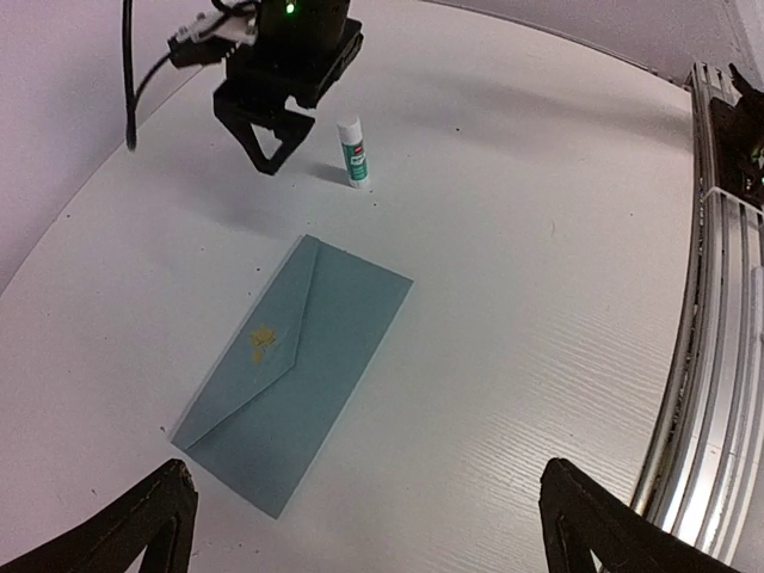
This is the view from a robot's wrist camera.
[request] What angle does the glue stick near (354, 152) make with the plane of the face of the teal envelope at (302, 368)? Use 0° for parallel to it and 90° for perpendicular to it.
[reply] 78 degrees.
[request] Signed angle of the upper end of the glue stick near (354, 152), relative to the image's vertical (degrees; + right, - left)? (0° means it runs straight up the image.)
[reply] -12
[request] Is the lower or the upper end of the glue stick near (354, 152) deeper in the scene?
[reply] Lower.
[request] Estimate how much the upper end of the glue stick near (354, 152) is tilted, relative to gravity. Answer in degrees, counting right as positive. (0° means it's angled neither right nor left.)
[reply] -1
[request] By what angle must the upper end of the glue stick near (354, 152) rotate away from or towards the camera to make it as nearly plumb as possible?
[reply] Turn it 11 degrees towards the camera.
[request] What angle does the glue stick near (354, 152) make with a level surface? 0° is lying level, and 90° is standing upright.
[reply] 79 degrees.
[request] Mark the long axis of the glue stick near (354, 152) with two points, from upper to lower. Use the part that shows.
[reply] (346, 117) and (361, 188)
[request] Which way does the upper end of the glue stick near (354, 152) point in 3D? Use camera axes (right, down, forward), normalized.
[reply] [-0.12, -0.61, -0.79]
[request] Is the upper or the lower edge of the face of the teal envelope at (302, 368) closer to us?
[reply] Lower.
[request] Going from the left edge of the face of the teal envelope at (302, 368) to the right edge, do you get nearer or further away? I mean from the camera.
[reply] Nearer.
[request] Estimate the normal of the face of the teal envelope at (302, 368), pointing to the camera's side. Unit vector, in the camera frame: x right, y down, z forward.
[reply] [-0.07, -0.44, -0.89]
